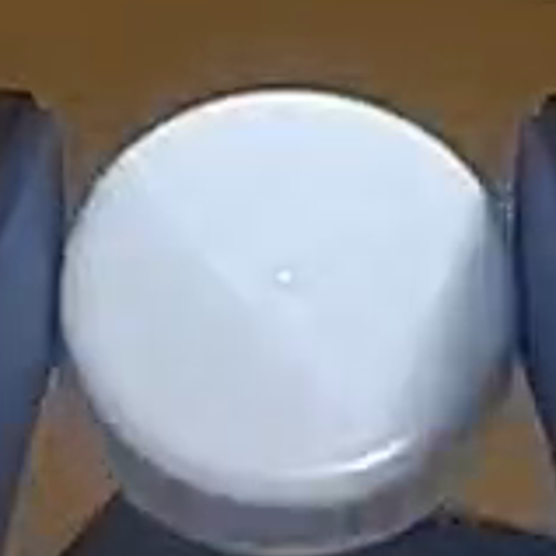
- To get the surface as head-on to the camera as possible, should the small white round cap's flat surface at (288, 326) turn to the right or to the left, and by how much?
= turn it 2° left
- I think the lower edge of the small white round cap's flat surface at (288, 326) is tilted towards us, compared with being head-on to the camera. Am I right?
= yes
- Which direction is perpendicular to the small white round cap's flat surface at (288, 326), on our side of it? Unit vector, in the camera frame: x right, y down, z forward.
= x=0.03, y=-0.28, z=-0.96
